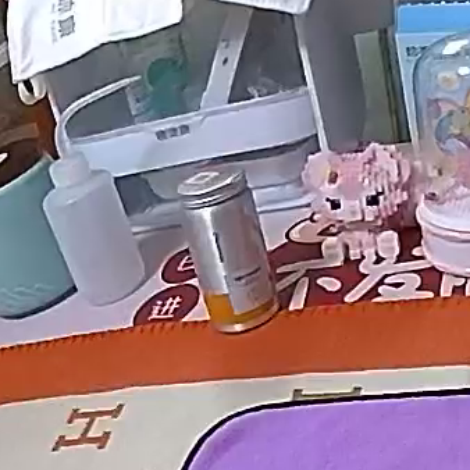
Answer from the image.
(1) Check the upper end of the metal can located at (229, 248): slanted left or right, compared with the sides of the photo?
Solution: Left.
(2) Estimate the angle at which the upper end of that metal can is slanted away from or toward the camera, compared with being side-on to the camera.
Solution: 20° toward the camera.
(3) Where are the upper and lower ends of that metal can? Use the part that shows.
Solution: (210, 167) and (249, 328)
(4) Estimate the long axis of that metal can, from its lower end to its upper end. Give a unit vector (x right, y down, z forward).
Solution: [-0.24, -0.92, -0.32]
